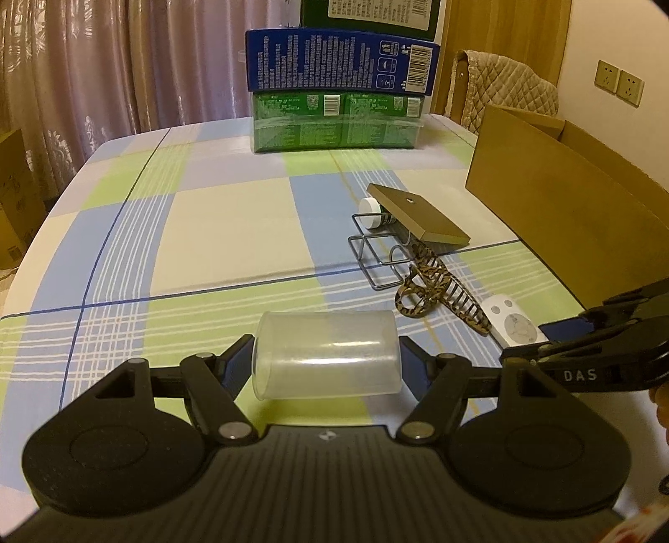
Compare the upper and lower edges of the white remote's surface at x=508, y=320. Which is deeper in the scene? the upper edge
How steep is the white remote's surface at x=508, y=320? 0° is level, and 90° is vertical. 3 degrees
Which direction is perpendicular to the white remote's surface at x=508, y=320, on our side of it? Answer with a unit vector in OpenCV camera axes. x=0.06, y=-0.74, z=-0.67
